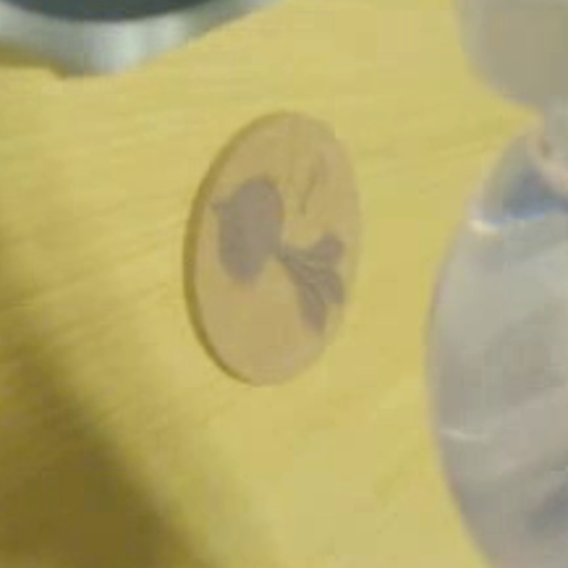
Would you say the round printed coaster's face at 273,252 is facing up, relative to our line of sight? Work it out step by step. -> Normal (right, down, forward): x=0.81, y=0.15, z=-0.56
Result: nope
